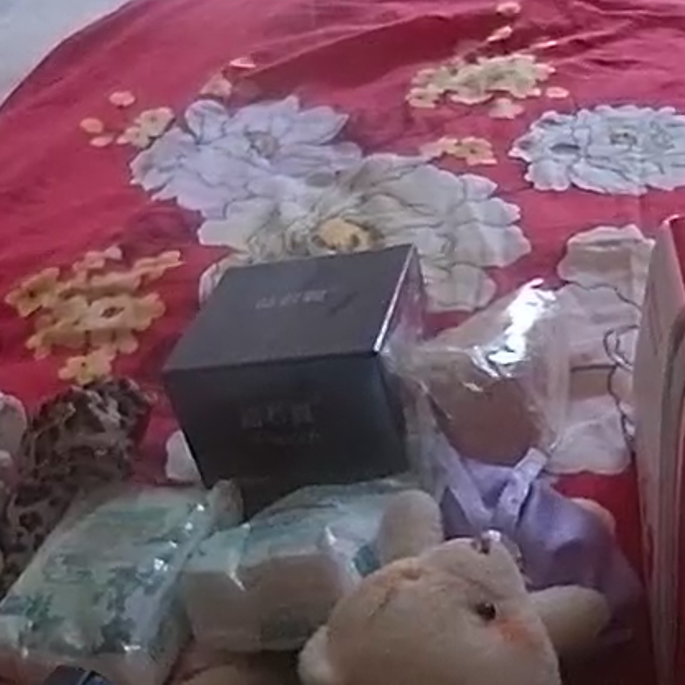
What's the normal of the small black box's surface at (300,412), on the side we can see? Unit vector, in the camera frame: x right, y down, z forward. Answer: x=-0.22, y=0.46, z=-0.86
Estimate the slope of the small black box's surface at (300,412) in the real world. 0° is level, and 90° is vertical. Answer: 79 degrees
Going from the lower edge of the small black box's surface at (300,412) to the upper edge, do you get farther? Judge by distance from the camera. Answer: no
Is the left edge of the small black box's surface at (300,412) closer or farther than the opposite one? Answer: farther
